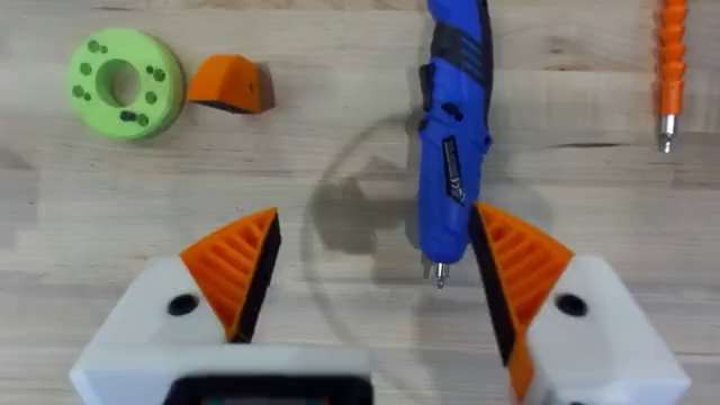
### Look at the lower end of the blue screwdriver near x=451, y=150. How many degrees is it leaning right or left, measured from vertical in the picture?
left by 6°

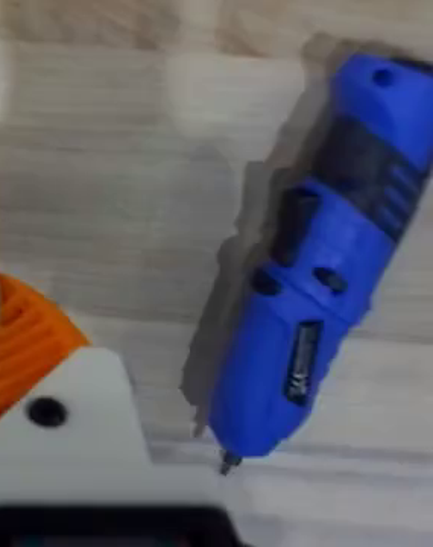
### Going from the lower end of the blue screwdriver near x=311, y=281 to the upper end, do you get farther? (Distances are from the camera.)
no

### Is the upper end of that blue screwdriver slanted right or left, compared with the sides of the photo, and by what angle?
right by 24°

